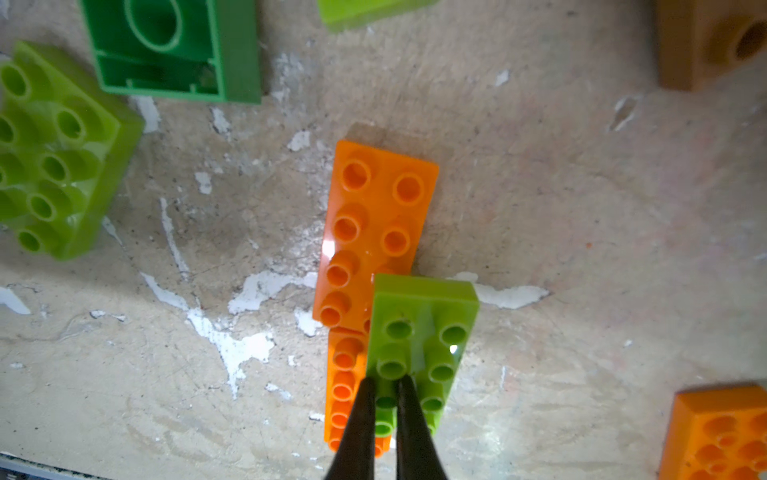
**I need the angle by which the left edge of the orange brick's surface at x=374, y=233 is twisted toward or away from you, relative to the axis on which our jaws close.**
4 deg away

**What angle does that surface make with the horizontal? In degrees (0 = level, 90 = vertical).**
2 deg

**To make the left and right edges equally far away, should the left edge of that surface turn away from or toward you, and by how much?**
Turn it 7 deg toward me

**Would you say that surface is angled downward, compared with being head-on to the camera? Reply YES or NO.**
YES

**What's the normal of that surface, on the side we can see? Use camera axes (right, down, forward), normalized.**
x=-0.08, y=0.36, z=-0.93

